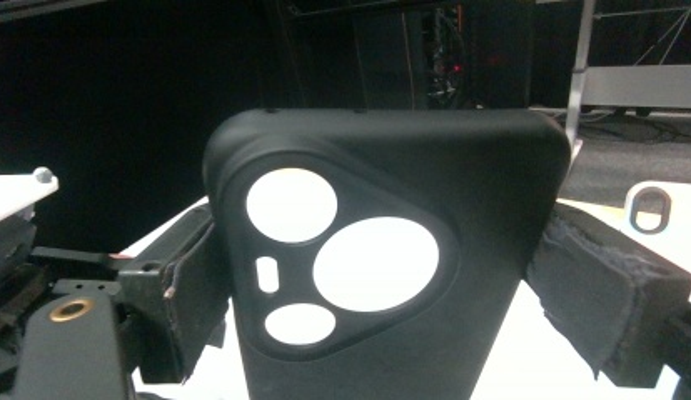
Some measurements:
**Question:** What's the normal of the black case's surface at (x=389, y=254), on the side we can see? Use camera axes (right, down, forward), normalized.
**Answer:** [0.11, 0.43, -0.90]

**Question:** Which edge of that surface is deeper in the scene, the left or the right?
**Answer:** the right edge

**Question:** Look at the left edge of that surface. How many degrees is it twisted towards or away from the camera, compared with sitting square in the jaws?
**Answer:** 6° towards the camera

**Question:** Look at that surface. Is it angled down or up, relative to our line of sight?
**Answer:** down

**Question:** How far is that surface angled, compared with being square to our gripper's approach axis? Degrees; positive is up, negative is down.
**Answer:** -8

